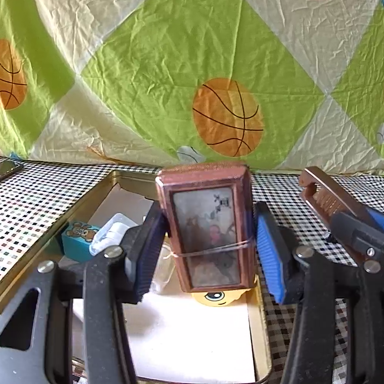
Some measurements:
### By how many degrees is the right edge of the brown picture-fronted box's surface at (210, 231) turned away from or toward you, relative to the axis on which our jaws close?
0 degrees.

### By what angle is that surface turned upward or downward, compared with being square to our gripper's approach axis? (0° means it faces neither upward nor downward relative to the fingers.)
6 degrees upward.

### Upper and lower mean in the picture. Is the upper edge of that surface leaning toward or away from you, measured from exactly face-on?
Toward me.

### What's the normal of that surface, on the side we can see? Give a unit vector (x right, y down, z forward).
x=-0.06, y=0.35, z=-0.93

